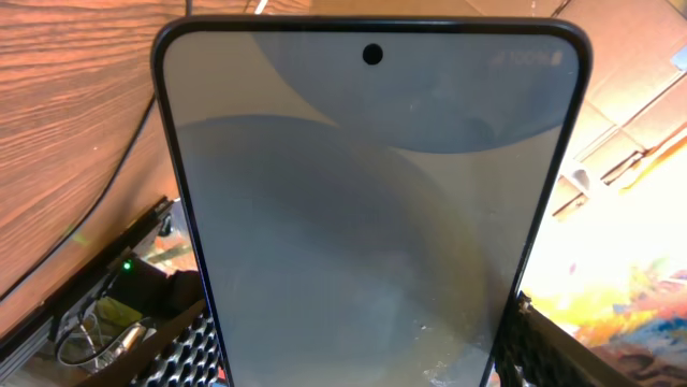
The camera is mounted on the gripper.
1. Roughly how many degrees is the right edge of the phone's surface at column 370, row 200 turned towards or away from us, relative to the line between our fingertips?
2° towards
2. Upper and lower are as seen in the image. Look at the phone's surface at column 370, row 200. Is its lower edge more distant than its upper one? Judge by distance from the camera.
yes
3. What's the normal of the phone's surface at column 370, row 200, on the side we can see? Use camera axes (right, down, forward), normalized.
[-0.03, 0.43, -0.90]
